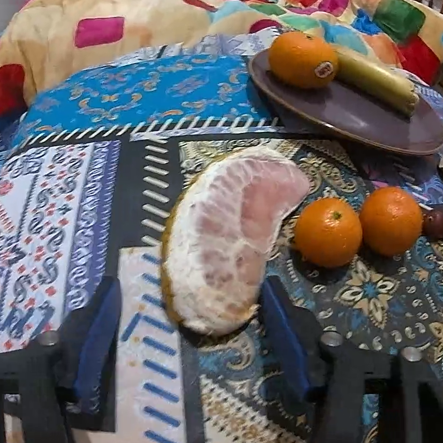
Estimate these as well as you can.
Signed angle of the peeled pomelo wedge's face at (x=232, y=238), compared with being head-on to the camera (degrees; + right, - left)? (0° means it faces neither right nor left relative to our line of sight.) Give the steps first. Normal (right, down, forward): [0.40, -0.41, -0.82]
Result: 27
